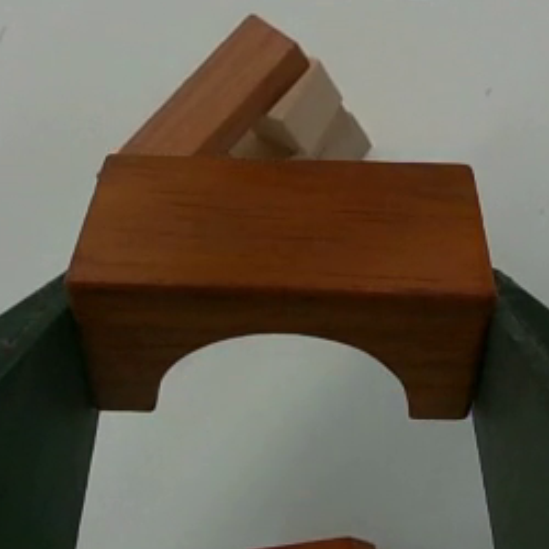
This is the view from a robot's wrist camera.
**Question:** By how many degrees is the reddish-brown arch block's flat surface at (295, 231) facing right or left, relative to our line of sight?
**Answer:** 0°.

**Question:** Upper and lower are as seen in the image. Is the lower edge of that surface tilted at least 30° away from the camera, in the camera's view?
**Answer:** No.

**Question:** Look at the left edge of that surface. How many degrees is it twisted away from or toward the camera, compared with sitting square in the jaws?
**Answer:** 2° toward.

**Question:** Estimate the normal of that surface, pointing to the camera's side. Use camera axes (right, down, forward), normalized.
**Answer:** x=-0.02, y=-0.66, z=-0.75

